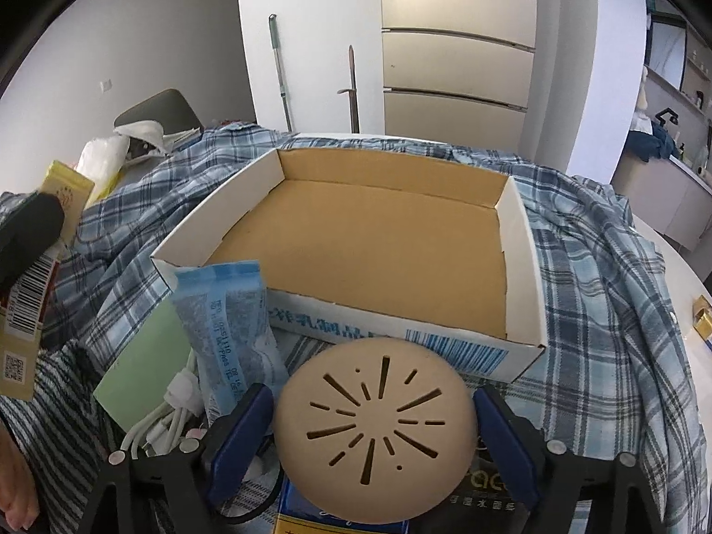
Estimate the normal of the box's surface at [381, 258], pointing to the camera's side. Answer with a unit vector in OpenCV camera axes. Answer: x=-0.05, y=-0.71, z=-0.70
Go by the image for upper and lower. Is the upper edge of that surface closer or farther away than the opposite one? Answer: Farther away
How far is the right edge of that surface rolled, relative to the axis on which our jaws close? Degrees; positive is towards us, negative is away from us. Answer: 1
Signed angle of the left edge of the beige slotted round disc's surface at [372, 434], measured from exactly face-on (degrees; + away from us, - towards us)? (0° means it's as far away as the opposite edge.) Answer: 0
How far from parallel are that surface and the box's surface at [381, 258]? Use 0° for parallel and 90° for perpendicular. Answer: 4°
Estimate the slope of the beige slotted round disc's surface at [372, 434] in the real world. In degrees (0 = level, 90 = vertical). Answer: 4°
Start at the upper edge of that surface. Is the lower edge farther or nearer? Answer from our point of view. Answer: Nearer
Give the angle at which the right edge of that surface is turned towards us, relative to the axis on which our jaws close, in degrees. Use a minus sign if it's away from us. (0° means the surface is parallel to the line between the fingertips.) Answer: 1
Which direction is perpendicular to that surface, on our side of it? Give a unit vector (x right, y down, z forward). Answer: x=-0.05, y=-0.76, z=-0.65
